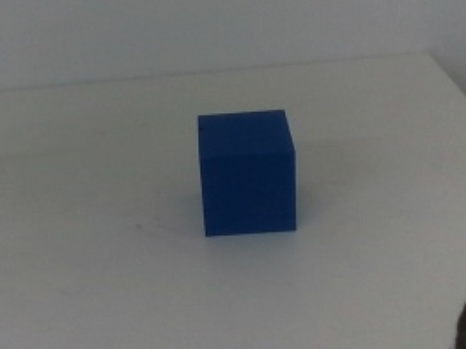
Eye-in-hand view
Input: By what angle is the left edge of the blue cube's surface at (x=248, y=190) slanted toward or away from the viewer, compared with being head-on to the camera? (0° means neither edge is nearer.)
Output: 6° toward
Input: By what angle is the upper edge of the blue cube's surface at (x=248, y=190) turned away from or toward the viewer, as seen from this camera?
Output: 33° toward
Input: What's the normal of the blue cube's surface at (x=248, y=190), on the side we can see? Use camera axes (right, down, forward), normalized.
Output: (0.07, 0.53, -0.84)
